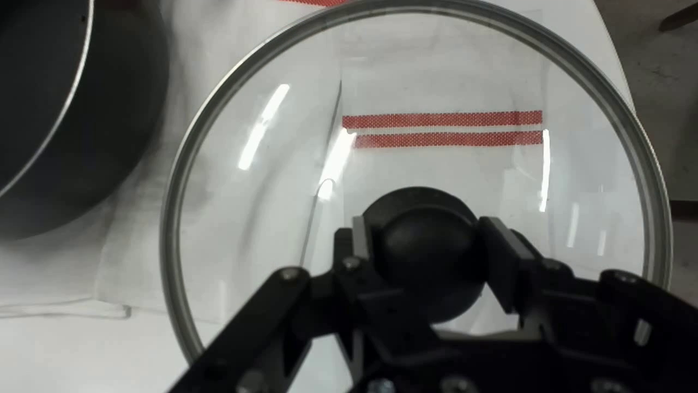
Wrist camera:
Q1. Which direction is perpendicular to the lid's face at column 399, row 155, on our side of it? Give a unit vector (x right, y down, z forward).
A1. x=-0.04, y=-0.05, z=-1.00

